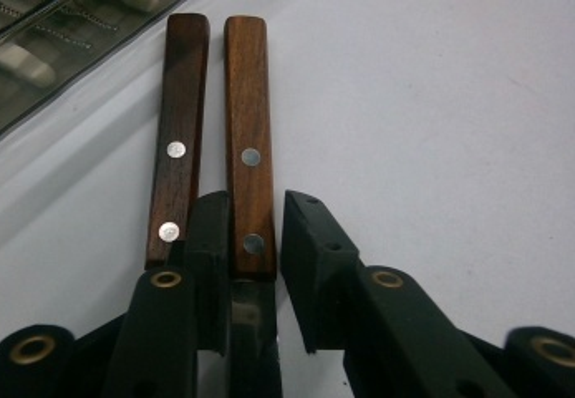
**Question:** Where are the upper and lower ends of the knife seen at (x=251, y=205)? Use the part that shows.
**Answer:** (x=243, y=16) and (x=258, y=397)

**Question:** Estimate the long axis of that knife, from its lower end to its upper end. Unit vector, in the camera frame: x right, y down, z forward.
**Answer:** (-0.07, -0.95, 0.32)

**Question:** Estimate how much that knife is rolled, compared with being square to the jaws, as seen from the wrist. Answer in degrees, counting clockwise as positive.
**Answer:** -1

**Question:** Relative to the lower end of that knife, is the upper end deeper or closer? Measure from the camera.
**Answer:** deeper

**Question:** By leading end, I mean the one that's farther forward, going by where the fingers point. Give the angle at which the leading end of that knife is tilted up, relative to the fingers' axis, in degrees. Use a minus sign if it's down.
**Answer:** 54

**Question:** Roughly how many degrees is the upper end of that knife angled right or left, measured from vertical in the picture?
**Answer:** 2° left

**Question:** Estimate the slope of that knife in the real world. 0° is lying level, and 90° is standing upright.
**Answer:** 3°

